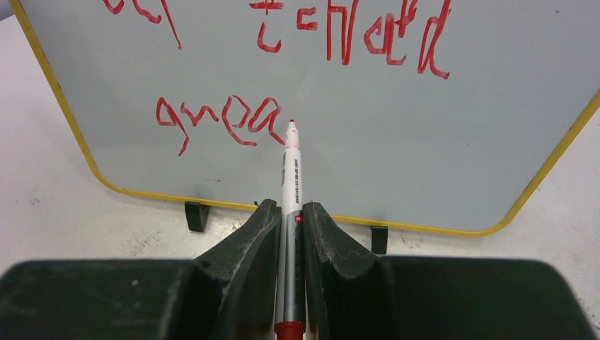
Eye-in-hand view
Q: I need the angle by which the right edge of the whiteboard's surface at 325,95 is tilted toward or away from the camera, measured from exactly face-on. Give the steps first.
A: Normal (right, down, forward): x=-0.12, y=0.63, z=-0.77
Result: 3° toward
